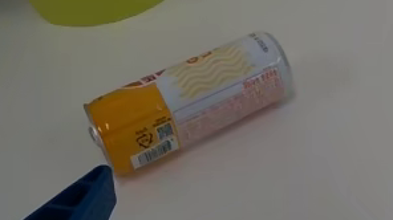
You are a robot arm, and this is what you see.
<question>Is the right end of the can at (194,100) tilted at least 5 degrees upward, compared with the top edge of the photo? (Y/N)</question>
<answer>Y</answer>
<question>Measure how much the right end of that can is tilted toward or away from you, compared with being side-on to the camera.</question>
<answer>away from me by 11 degrees</answer>
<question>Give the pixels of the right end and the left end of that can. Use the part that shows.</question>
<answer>(285,56) and (96,147)</answer>
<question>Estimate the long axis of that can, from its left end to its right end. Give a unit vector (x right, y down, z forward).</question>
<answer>x=0.89, y=-0.43, z=0.17</answer>
